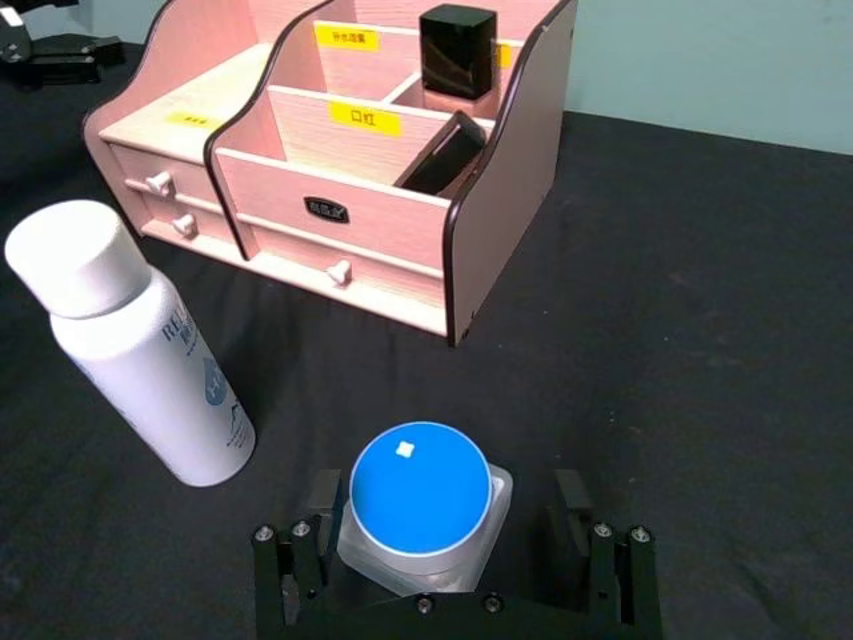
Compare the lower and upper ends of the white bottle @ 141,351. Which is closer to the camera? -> The upper end.
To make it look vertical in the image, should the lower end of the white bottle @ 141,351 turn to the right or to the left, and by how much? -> Turn it 35° to the left.
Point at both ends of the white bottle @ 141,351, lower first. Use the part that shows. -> 229,477 and 42,209
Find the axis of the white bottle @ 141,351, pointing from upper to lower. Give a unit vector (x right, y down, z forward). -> x=0.10, y=0.72, z=0.69
